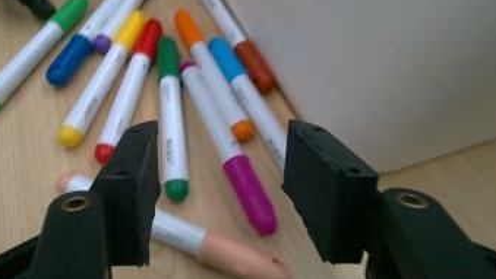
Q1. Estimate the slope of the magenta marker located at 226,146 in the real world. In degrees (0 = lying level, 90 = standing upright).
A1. 1°.

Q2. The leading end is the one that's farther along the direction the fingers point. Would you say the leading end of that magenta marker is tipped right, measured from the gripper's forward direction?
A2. Nope.

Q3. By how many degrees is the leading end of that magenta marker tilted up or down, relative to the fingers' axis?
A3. Up by 37°.

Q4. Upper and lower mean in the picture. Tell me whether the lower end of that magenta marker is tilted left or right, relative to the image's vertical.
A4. Right.

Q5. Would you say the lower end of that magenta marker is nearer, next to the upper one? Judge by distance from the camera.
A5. Yep.

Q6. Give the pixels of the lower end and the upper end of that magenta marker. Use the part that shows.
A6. 270,234 and 184,62

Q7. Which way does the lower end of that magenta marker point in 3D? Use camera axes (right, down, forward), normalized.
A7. x=0.43, y=0.79, z=-0.44

